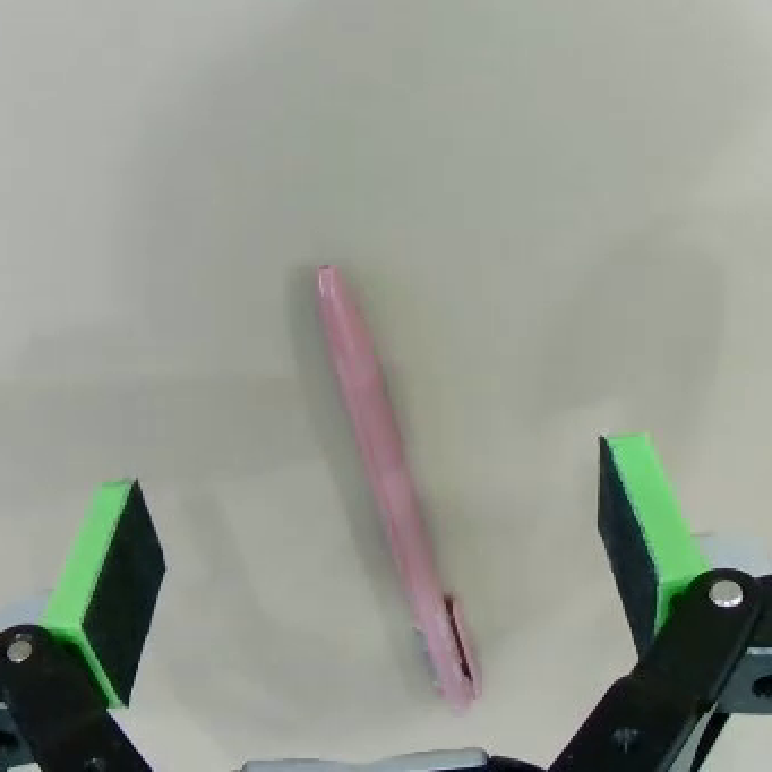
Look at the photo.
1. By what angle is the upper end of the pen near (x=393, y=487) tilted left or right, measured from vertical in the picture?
18 degrees left.
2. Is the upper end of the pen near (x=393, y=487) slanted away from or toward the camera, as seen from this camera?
Toward the camera.
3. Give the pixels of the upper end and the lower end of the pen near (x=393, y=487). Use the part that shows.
(x=324, y=265) and (x=465, y=708)
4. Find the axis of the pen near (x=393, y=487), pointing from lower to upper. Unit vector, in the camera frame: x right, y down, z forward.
(-0.25, -0.83, -0.50)
